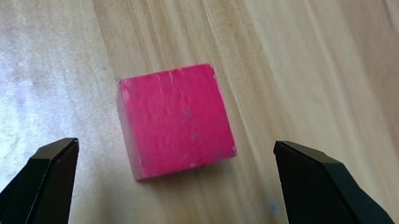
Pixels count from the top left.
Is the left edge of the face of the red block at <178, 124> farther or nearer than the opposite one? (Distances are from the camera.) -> nearer
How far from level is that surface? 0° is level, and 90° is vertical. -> 1 degree
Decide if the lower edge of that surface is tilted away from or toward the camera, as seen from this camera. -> toward
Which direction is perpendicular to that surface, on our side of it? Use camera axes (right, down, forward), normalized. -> x=0.25, y=-0.23, z=-0.94
